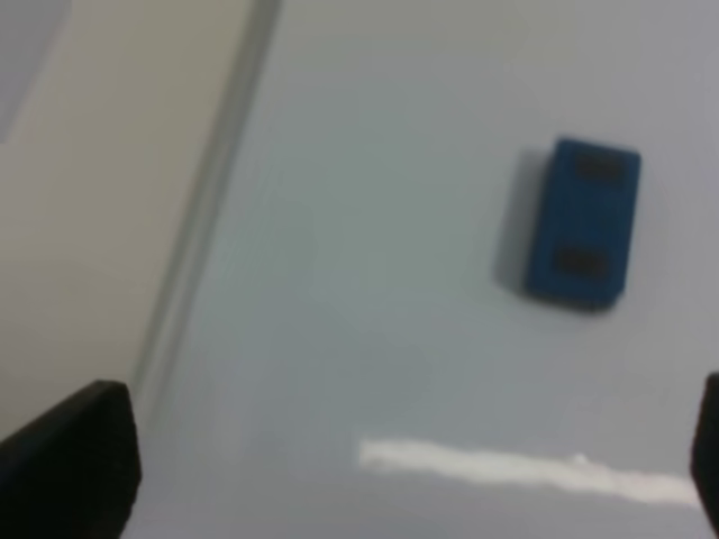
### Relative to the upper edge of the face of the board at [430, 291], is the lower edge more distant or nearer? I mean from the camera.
Nearer

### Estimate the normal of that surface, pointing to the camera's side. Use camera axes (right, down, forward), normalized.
[-0.04, -0.34, -0.94]

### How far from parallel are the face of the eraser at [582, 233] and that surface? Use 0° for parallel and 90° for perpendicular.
3°

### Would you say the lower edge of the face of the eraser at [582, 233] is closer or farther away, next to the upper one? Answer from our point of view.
Closer

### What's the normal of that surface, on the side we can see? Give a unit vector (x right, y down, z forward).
[-0.09, -0.32, -0.94]

